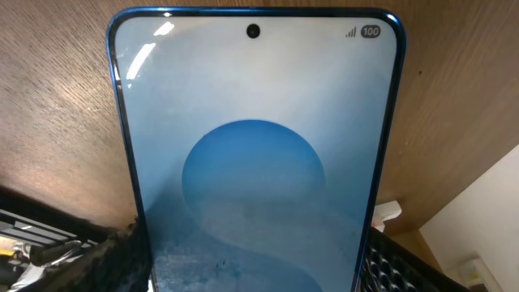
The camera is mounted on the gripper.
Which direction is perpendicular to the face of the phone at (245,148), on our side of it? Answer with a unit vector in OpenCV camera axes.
x=0.00, y=0.33, z=-0.94
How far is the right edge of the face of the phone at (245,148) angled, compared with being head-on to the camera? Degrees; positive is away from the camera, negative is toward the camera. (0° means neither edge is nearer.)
-3
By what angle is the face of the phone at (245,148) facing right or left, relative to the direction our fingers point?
1 degree right
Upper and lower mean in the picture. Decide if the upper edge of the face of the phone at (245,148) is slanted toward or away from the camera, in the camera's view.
toward
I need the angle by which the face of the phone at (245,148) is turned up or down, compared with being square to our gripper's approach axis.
7 degrees up
